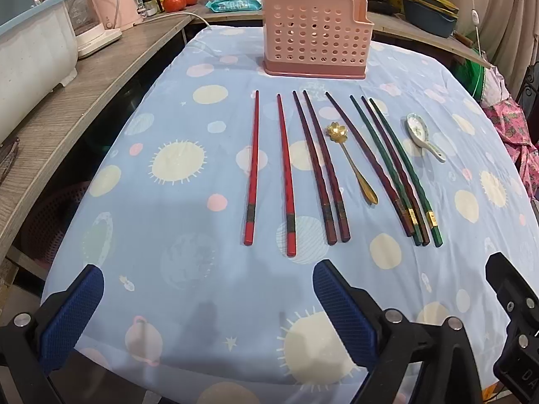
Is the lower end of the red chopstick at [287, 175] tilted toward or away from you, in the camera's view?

Toward.

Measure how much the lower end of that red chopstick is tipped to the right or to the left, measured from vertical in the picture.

Right by 5°.

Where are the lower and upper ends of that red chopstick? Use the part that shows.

[291, 257] and [278, 93]

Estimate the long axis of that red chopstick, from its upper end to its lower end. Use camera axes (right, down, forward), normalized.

[0.01, 0.83, -0.56]

